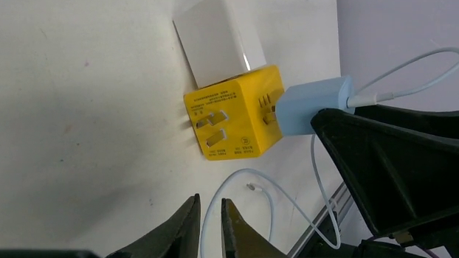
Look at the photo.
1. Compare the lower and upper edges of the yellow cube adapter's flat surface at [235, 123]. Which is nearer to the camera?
The upper edge
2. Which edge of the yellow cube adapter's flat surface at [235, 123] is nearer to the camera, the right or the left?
The right edge
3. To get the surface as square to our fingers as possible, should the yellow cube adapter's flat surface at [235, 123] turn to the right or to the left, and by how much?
Turn it 35° to the right
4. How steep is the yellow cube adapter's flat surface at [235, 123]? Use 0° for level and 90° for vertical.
89°
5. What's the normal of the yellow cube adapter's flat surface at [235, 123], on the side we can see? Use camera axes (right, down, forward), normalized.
x=-0.54, y=0.37, z=-0.75
